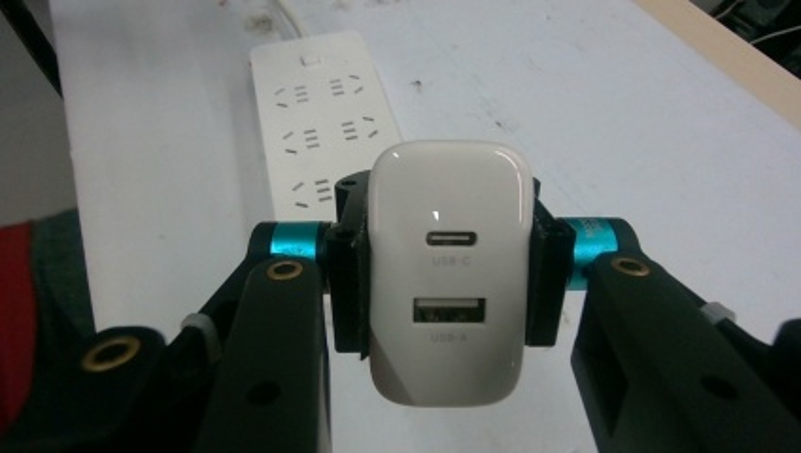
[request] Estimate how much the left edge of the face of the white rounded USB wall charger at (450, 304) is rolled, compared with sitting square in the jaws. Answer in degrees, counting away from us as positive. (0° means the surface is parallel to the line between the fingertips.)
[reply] 2
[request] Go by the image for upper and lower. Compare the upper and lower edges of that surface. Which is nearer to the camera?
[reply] The upper edge.
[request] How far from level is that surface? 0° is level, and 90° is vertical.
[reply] 35°.
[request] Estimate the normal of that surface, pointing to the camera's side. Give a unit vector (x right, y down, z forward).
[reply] (-0.04, 0.09, -1.00)
